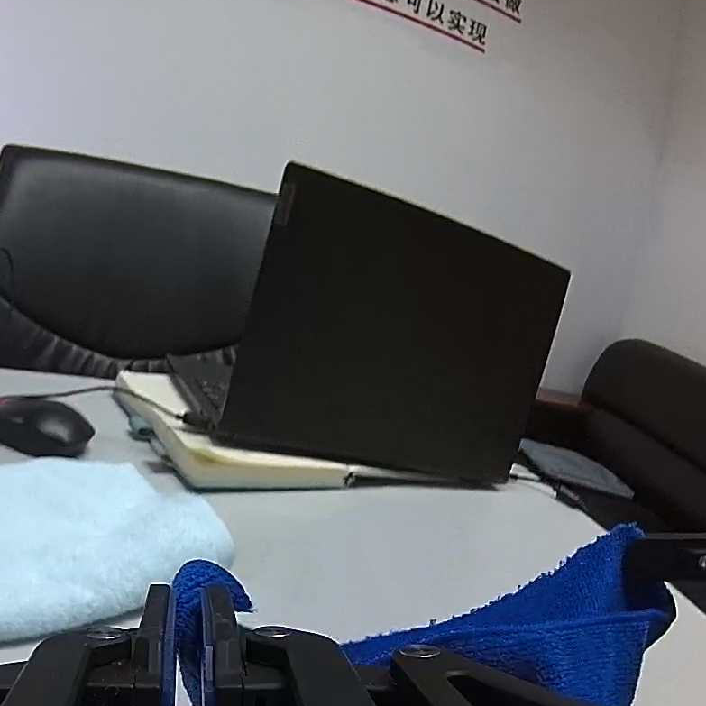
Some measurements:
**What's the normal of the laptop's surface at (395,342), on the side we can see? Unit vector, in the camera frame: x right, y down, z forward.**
x=0.45, y=0.24, z=-0.86

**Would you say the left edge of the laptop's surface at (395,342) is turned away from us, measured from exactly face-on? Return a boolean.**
False

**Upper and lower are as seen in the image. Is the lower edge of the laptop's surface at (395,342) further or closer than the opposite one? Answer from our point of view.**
Further.

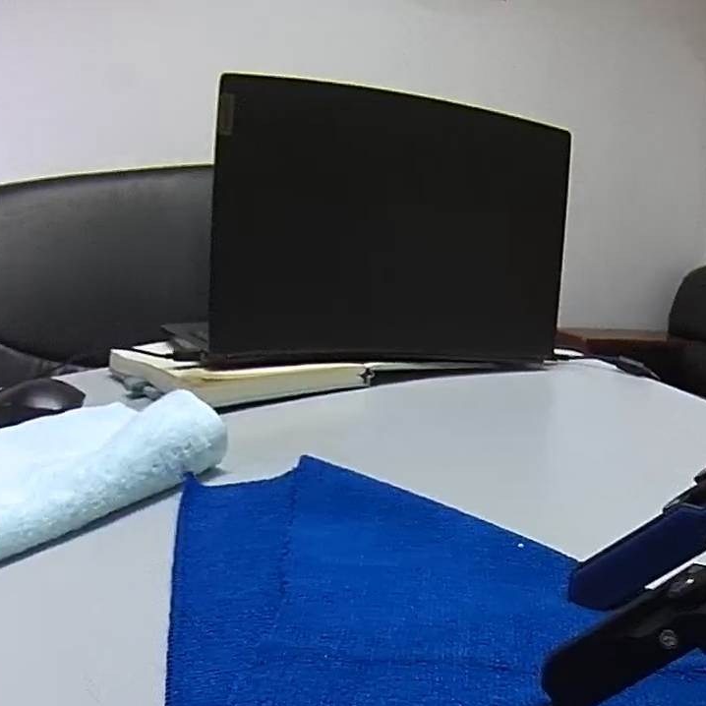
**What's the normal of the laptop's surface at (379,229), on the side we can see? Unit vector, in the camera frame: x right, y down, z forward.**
x=0.42, y=0.13, z=-0.90

